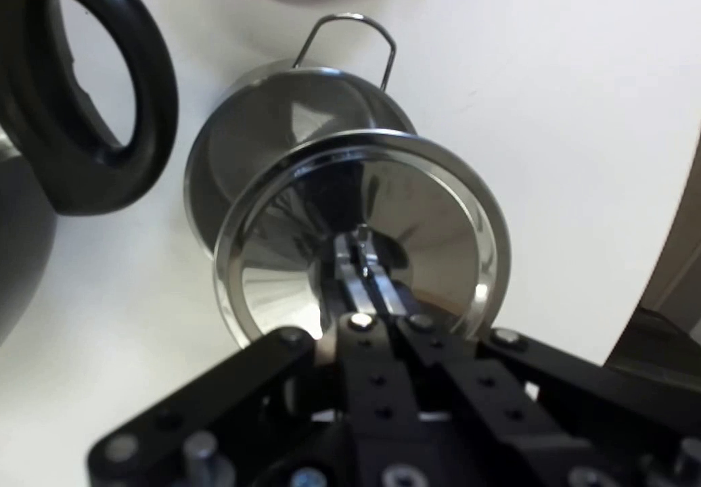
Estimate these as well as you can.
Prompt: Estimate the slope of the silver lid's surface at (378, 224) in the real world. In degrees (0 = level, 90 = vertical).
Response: 10°

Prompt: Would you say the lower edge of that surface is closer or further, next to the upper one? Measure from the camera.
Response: further

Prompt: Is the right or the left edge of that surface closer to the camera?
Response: left

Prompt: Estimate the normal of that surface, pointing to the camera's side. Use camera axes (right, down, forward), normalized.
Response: [0.12, 0.27, -0.95]

